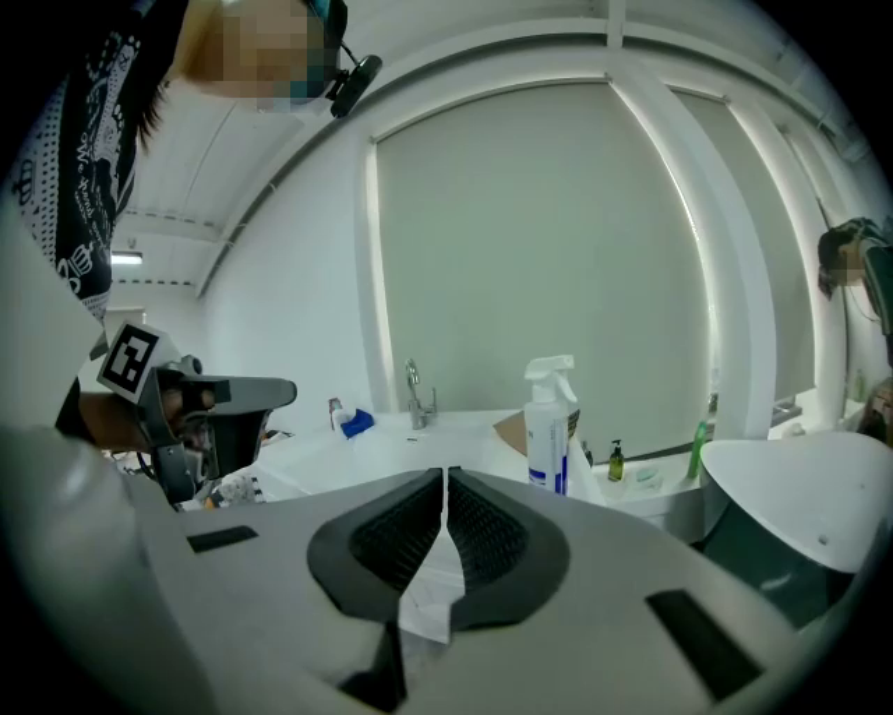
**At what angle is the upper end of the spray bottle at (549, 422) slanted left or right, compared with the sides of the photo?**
2° right

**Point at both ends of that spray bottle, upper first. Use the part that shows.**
(548, 356) and (544, 492)

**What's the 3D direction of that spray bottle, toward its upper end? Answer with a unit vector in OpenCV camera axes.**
x=-0.06, y=-1.00, z=-0.01

